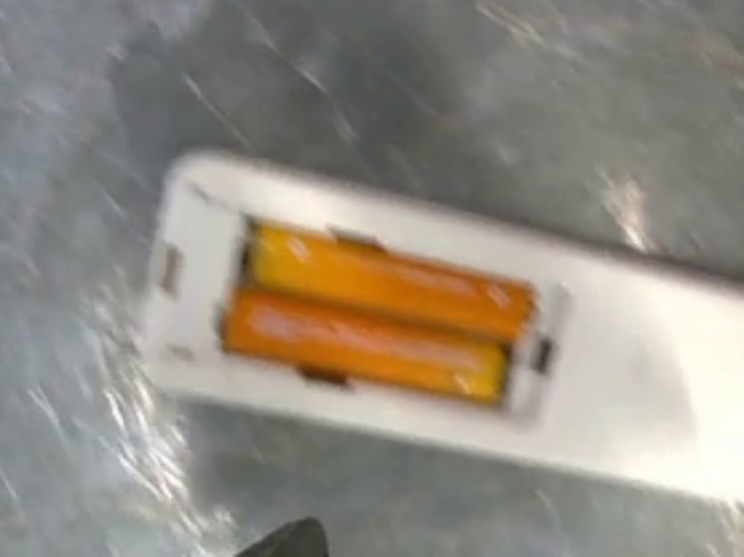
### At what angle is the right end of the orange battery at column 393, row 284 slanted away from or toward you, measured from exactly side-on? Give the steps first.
Ends: right column 531, row 320; left column 249, row 247
Axis, left to right (right, down, forward): (0.97, 0.24, 0.05)
Result: 4 deg away

